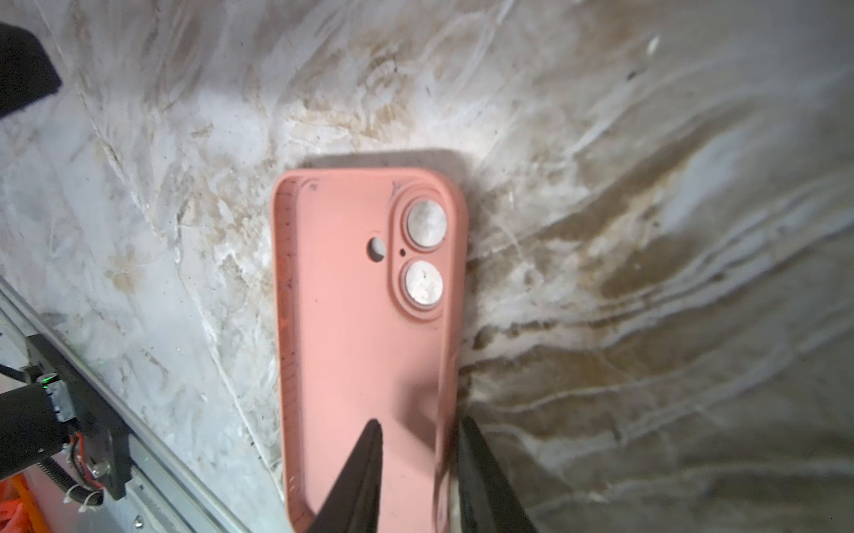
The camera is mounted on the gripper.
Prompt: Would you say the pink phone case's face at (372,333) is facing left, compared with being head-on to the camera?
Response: yes

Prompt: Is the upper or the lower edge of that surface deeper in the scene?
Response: the lower edge

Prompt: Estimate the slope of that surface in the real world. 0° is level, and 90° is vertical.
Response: 1 degree

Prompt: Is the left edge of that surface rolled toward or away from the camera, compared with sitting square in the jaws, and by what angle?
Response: away from the camera by 28 degrees

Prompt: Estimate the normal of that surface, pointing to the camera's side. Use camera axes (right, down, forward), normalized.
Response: (-0.45, 0.16, -0.88)

